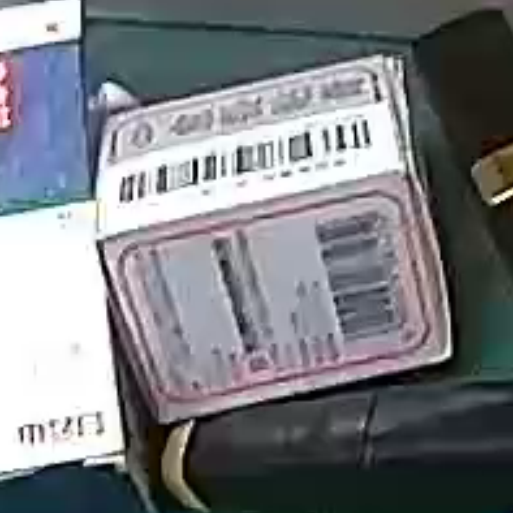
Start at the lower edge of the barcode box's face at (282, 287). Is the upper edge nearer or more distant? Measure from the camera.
Nearer.
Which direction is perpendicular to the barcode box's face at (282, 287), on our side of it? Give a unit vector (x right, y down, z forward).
(0.02, 0.46, -0.89)
